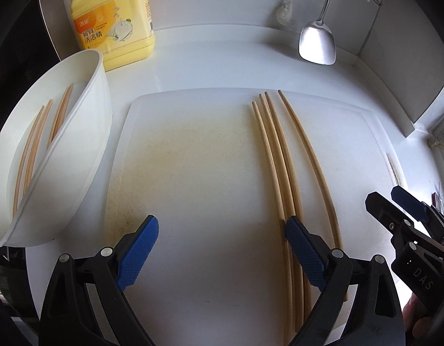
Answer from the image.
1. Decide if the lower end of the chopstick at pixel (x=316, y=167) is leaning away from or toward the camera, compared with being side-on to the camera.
toward
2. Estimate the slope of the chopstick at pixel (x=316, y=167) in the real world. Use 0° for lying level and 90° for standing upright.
1 degree
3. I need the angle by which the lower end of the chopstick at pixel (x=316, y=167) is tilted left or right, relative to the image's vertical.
right by 21 degrees
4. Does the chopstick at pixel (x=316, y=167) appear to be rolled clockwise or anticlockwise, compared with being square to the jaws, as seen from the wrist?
anticlockwise
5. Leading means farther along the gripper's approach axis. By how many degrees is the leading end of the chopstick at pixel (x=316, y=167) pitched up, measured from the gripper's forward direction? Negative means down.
51
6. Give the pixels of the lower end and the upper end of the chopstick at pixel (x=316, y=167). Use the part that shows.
(x=339, y=249) and (x=278, y=90)
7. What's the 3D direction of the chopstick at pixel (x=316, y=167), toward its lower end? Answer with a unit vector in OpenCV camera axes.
(0.18, 0.91, -0.38)
